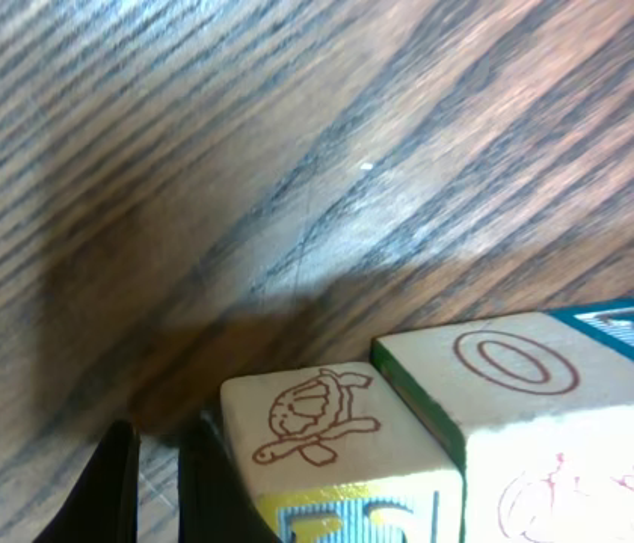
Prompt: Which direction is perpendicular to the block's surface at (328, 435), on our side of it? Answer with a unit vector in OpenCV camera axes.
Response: (0.00, -0.91, -0.41)

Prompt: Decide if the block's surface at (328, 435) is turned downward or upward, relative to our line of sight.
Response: Upward.

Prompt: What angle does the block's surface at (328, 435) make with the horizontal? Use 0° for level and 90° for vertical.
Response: 86 deg.

